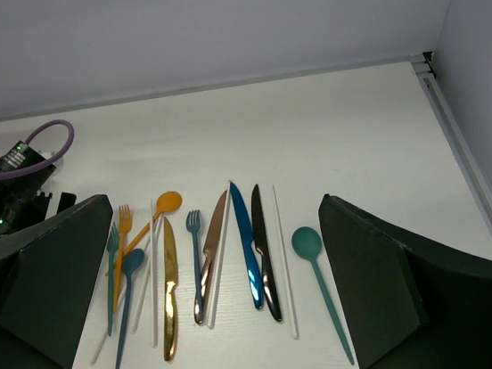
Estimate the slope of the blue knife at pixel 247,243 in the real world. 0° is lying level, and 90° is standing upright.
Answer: 0 deg
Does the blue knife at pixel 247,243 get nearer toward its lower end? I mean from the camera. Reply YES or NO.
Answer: YES
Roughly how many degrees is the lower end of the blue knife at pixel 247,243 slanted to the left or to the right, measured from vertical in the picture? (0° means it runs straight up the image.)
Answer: Right by 12 deg
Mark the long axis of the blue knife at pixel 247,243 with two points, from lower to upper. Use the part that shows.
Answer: 261,308 and 234,182
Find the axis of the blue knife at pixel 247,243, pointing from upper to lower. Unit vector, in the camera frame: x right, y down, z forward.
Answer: (0.19, 0.80, -0.57)
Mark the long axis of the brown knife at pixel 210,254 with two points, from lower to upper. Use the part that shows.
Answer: 197,323 and 222,190
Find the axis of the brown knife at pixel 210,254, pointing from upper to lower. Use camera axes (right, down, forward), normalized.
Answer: (-0.12, 0.84, -0.53)
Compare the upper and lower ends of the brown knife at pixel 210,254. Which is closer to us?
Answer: Lower
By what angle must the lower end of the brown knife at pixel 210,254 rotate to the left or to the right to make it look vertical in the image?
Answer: Turn it right by 10 deg
